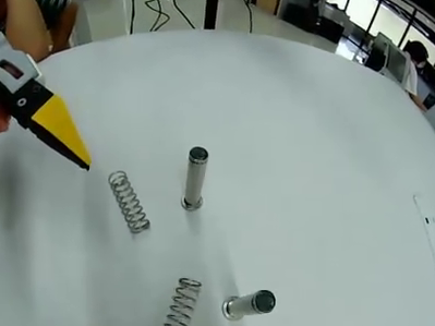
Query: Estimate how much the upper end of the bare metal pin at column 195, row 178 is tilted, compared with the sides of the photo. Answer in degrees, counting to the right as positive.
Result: 8
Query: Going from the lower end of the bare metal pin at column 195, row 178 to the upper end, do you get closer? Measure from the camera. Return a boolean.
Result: True
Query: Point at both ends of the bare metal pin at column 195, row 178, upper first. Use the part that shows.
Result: column 199, row 146 and column 190, row 211
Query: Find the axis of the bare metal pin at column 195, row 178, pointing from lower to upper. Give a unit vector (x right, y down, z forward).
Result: [0.16, -0.63, -0.76]
